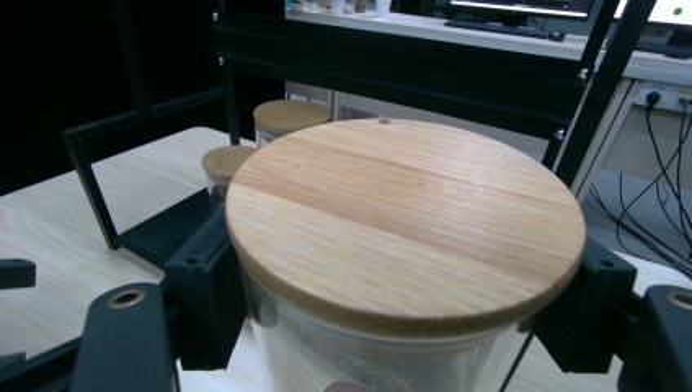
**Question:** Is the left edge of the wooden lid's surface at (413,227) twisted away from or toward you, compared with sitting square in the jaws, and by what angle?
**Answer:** 1° toward

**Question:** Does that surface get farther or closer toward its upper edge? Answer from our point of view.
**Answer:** farther

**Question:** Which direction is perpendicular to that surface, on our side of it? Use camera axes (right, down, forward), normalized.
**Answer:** x=0.02, y=-0.80, z=-0.60

